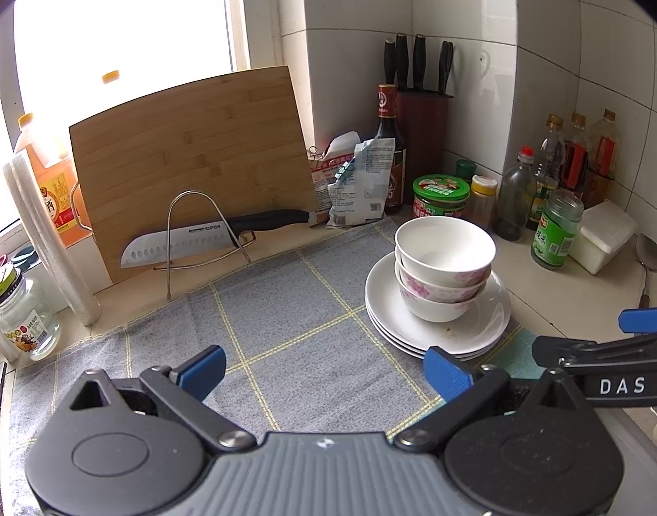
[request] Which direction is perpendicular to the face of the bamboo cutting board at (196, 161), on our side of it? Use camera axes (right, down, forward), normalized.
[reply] (0.46, 0.22, -0.86)
